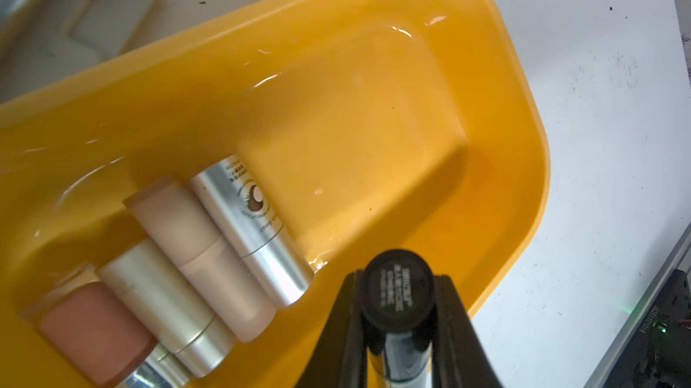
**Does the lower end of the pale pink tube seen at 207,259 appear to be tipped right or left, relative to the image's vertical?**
Right.

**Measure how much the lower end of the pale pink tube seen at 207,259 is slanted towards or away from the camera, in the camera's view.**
15 deg away from the camera.

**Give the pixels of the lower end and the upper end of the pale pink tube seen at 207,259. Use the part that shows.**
261,332 and 151,184

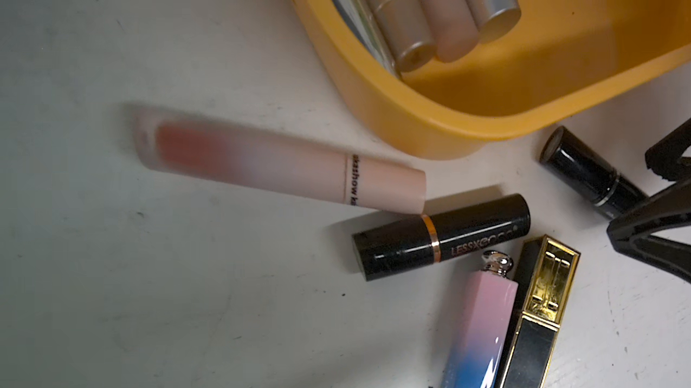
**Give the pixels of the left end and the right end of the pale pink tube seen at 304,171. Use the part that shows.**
134,138 and 425,195

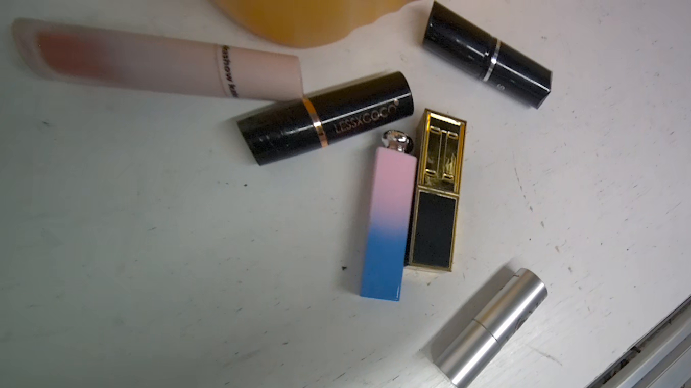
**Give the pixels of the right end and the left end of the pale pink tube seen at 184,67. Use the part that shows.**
301,80 and 18,48

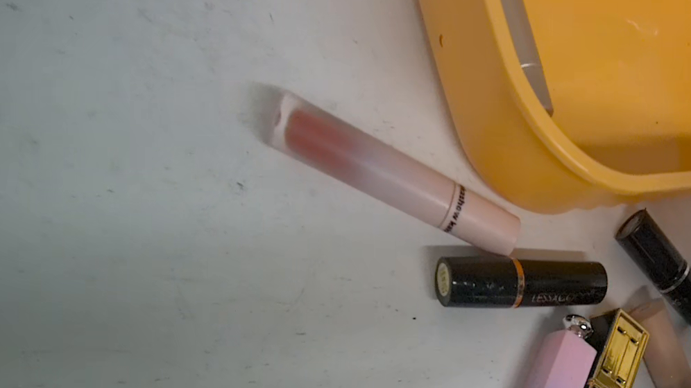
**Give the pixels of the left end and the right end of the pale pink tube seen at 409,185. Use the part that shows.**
276,114 and 516,242

